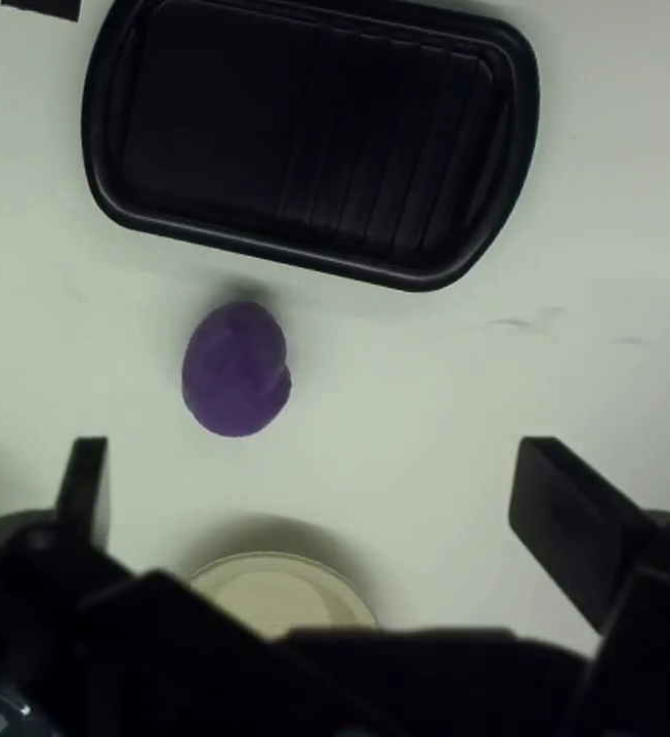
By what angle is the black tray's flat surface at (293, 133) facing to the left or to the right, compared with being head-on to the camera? to the right by 1 degree
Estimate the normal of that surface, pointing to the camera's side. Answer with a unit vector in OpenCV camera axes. [0.07, 0.29, -0.95]
